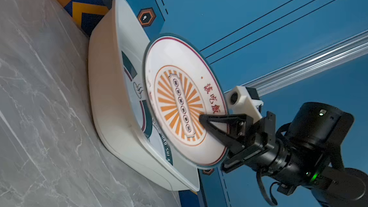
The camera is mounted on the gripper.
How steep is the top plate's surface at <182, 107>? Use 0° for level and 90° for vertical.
25°.

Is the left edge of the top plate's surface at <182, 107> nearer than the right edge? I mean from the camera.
Yes.

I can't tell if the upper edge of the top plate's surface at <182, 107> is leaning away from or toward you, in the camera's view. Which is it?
Away.

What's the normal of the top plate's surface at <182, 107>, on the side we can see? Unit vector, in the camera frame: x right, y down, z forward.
(0.74, -0.41, -0.53)

